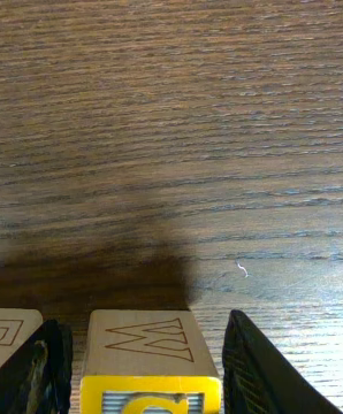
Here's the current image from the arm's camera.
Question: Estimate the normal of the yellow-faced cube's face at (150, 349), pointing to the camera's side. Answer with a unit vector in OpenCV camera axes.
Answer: (0.05, -0.98, -0.19)

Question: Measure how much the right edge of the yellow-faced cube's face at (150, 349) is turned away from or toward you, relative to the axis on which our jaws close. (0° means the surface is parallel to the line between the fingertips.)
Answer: away by 1°

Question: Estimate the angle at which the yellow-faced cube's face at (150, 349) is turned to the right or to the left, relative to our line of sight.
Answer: right by 4°

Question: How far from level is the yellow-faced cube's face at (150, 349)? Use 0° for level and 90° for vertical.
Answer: 90°

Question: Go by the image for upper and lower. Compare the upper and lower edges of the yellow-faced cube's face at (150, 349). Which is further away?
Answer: upper

